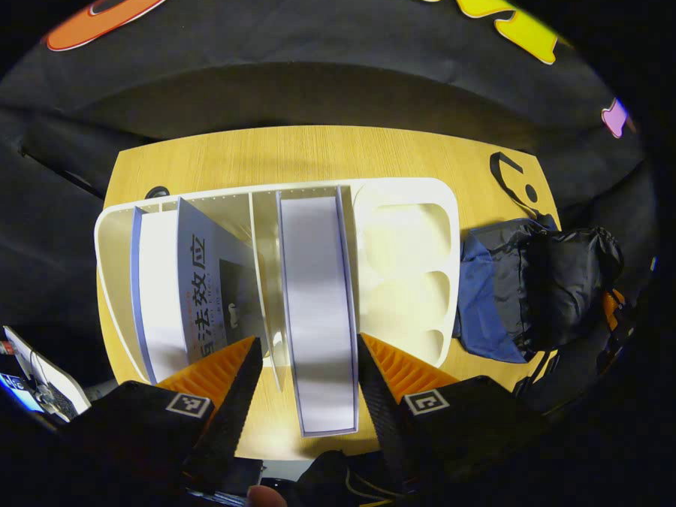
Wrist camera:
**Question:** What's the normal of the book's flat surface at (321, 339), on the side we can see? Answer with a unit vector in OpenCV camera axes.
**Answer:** x=0.14, y=-0.16, z=-0.98

